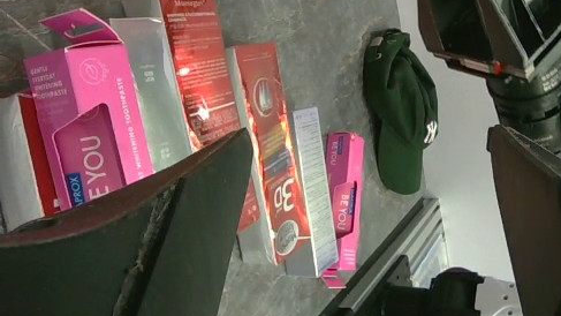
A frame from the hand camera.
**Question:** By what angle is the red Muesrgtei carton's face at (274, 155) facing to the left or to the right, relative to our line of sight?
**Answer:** 54° to the right

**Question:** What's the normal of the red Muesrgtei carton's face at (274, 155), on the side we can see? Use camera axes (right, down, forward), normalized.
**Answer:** (0.81, -0.02, -0.58)

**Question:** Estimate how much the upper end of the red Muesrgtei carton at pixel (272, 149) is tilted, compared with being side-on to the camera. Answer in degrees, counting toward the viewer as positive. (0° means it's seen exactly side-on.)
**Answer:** 13

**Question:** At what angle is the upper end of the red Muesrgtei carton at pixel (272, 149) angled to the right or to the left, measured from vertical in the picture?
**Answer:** 11° to the left

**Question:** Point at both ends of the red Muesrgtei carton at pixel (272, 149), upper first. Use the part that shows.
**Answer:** (251, 43) and (293, 260)

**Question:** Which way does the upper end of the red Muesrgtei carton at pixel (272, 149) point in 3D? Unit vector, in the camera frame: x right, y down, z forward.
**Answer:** (-0.19, -0.95, -0.24)

